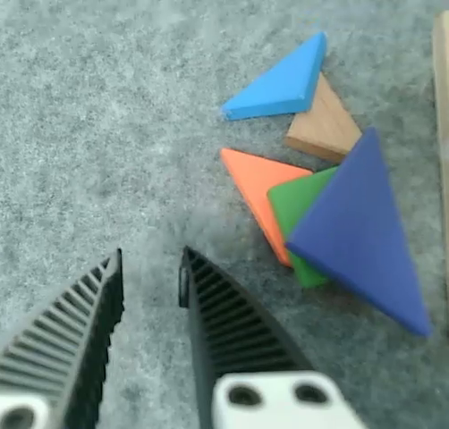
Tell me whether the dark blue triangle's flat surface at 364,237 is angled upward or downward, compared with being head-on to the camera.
up
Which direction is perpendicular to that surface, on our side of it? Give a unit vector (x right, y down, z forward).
(0.00, -0.21, -0.98)
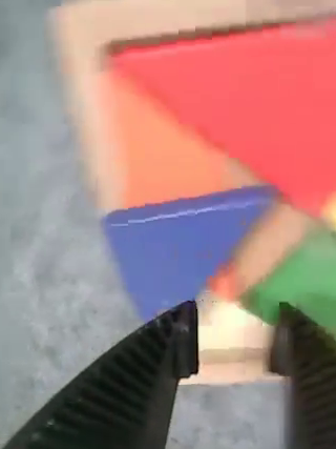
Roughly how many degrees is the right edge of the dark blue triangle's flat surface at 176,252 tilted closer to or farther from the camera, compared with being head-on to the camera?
14° closer
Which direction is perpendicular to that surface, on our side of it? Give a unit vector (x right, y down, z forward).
(-0.22, 0.52, -0.83)
